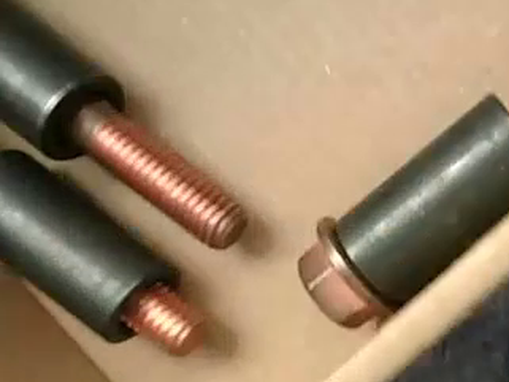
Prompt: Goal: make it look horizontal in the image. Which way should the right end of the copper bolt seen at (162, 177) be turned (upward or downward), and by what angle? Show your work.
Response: Ends: right (238, 236); left (78, 112)
Result: Turn it 38° upward.

